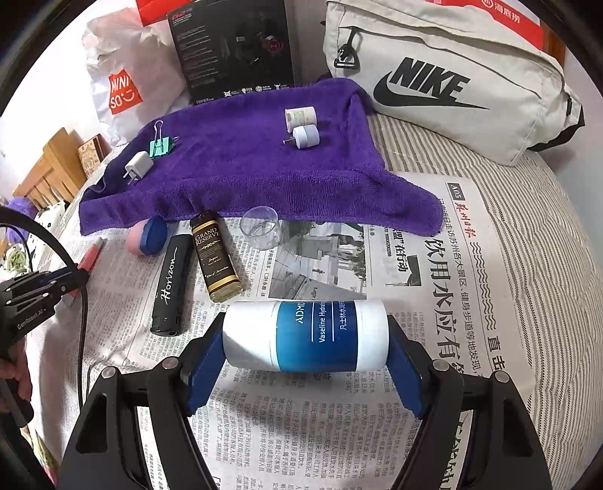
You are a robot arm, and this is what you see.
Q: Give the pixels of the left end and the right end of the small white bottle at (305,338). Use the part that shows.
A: (222,333) and (388,335)
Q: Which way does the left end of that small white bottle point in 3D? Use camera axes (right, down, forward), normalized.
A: (-0.99, 0.03, 0.12)
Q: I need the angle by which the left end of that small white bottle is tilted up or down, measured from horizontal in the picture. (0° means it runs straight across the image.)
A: 1 degree up.
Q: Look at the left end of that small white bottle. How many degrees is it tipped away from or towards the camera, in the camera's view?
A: 7 degrees away.
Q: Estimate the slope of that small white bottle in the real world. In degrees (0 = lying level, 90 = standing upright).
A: 2 degrees.
